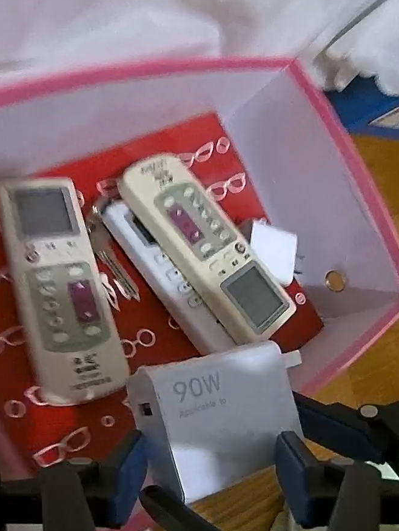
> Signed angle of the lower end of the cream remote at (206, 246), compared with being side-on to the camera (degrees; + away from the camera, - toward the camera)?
-6
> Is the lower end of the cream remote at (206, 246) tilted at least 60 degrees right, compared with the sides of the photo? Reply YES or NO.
NO
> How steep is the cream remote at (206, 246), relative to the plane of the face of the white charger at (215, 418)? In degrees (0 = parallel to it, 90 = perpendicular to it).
2 degrees
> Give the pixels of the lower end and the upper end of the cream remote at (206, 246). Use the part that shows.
(272, 335) and (138, 160)
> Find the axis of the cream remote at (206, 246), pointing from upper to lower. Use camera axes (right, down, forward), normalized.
[0.60, 0.79, -0.08]
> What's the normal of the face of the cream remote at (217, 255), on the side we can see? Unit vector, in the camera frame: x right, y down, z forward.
[0.46, -0.42, -0.79]
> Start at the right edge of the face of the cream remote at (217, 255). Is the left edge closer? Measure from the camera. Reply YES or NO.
YES
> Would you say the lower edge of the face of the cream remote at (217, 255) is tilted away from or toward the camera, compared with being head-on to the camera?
toward
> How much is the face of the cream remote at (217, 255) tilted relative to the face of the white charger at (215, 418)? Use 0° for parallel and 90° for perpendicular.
6 degrees
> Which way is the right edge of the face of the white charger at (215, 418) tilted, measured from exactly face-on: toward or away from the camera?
away
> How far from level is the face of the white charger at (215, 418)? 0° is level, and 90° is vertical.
6 degrees
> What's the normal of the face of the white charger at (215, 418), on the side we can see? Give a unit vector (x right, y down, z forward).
[0.41, -0.34, -0.84]
